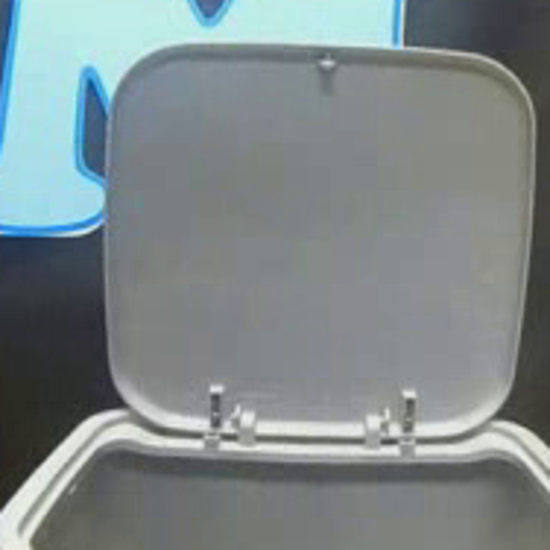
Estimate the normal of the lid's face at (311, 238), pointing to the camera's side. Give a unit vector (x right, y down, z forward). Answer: x=0.07, y=0.28, z=-0.96
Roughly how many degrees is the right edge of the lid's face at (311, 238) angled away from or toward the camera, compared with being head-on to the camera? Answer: 6° away
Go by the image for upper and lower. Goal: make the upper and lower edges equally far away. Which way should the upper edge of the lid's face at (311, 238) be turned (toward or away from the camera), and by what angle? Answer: turn it 14° away from the camera
